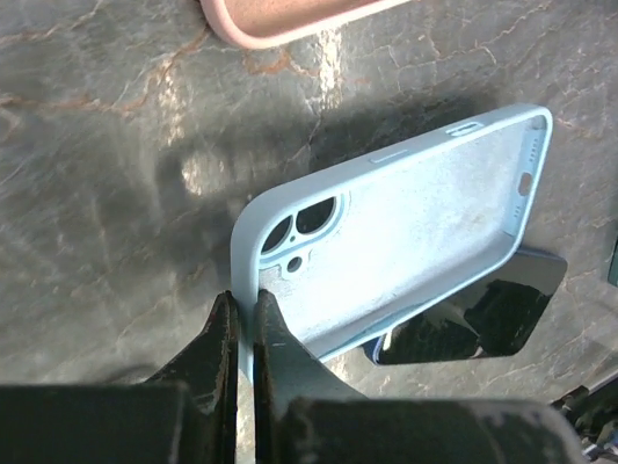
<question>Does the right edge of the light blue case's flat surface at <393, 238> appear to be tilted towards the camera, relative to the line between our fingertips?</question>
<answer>no</answer>
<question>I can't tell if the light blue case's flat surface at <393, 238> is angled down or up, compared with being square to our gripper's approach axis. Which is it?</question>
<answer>up</answer>
